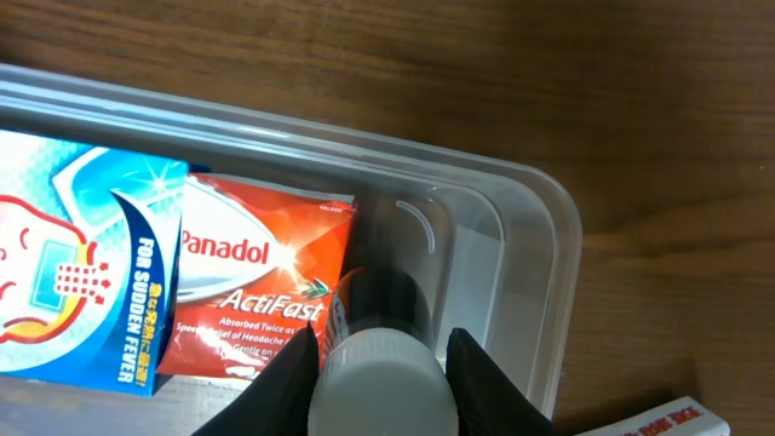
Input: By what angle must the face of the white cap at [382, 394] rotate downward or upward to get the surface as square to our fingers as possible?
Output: turn it down by 27°
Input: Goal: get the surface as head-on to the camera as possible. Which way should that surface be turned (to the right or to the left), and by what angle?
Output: turn it left by 5°
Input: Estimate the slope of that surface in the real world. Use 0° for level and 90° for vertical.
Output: 6°
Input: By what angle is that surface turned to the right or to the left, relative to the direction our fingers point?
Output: right by 6°
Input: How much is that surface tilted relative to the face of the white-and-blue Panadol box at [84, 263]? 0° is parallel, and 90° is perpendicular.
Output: 7°
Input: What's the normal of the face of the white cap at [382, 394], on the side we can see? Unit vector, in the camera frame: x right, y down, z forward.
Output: x=0.09, y=-0.04, z=-0.99
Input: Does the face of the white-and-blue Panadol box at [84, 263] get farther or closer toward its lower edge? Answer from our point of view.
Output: farther
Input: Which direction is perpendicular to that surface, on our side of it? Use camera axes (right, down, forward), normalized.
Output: x=0.04, y=0.08, z=-1.00
